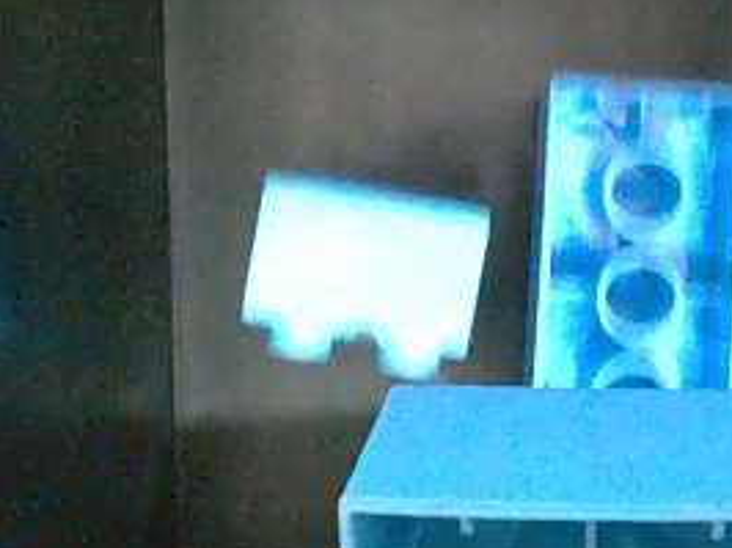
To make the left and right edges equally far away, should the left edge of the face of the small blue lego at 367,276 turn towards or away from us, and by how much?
turn it towards us by 2°

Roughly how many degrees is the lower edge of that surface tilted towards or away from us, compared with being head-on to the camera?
away from us by 8°

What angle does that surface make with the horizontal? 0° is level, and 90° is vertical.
4°

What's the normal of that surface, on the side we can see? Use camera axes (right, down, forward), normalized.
(-0.03, 0.14, -0.99)

